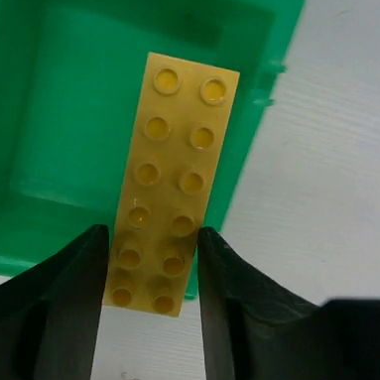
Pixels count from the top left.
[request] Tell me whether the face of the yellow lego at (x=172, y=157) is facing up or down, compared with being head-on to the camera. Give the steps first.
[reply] Normal (right, down, forward): x=0.07, y=0.29, z=-0.95
Result: Down.
